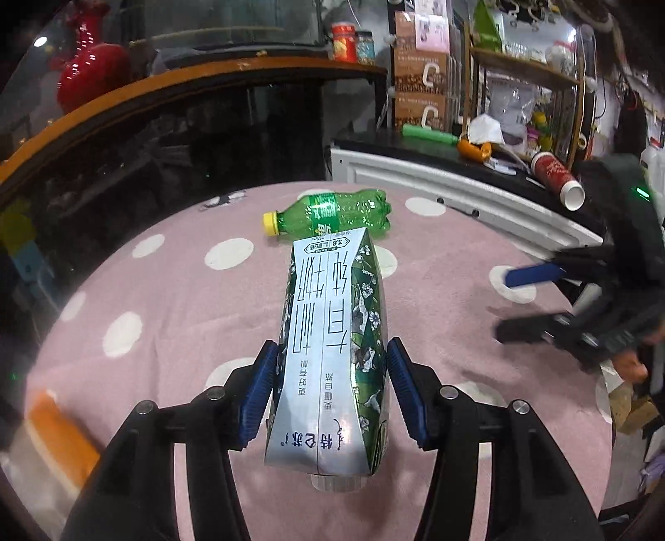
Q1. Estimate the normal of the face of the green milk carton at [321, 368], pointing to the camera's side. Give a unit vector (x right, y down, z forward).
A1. [-0.29, -0.57, -0.77]

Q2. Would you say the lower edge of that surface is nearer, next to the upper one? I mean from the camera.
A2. Yes

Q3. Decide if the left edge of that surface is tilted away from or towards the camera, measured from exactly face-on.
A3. Away

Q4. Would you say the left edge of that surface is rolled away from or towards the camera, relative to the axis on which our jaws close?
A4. Away

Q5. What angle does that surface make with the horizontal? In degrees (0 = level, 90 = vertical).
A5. 19°

